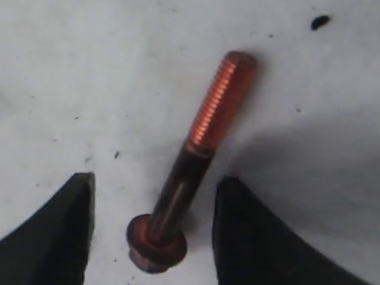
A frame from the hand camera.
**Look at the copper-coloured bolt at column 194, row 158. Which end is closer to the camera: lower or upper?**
upper

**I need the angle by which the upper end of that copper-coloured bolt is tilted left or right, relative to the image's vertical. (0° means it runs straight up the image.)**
26 deg right

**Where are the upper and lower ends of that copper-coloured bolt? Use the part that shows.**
column 245, row 53 and column 141, row 269

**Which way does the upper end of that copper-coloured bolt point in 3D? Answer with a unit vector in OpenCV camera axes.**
(0.38, -0.80, -0.46)

